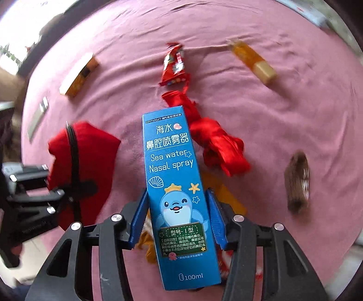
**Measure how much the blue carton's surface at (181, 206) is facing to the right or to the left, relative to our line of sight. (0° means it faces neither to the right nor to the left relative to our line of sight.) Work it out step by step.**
Normal (right, down, forward): (-0.11, -0.47, -0.88)
Result: 6 deg to the left

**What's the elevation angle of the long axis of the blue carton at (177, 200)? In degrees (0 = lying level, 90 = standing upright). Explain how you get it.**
Ends: upper (164, 108); lower (191, 289)
Axis, lower to upper (right, down, forward): (-0.16, -0.86, 0.48)
Up: (-0.13, -0.23, -0.96)
Result: 14 deg

